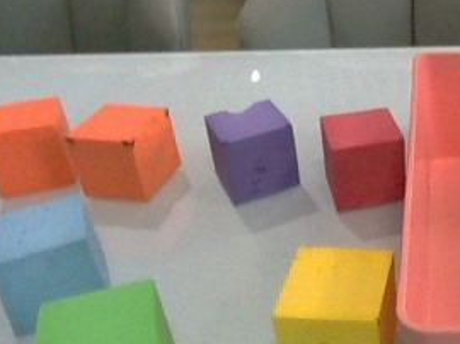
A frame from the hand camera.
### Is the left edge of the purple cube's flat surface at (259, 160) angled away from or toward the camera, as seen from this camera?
toward the camera

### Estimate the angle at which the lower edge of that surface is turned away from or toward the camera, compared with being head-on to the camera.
29 deg away from the camera

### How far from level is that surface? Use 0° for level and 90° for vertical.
89 deg

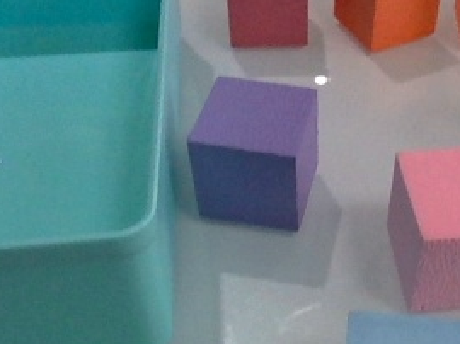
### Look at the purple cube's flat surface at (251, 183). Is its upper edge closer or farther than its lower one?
closer

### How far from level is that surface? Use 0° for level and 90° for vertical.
88 deg

